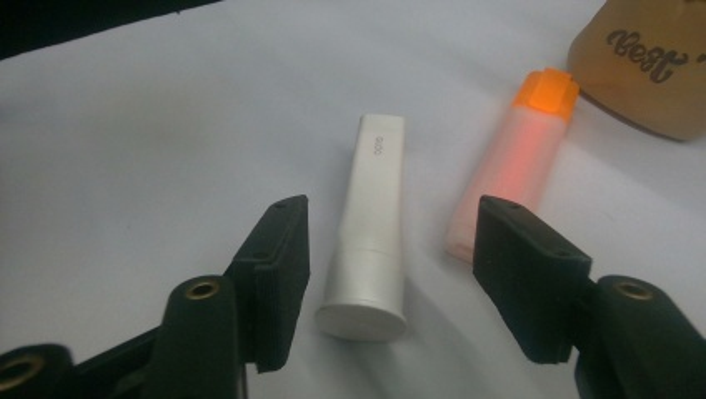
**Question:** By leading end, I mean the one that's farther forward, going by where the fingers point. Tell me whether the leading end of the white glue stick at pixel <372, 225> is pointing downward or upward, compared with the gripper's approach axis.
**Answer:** upward

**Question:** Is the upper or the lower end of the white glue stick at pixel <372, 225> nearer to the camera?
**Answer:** the lower end

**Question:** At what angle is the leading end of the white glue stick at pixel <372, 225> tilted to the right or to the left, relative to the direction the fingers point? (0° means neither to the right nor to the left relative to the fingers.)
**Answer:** to the right by 6 deg

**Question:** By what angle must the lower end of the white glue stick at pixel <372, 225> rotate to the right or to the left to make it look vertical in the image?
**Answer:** turn it to the right by 4 deg

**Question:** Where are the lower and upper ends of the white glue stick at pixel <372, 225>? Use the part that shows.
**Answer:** <364, 340> and <379, 115>

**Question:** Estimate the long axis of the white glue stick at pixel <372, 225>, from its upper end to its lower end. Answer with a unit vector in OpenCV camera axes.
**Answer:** (-0.09, 0.76, -0.64)

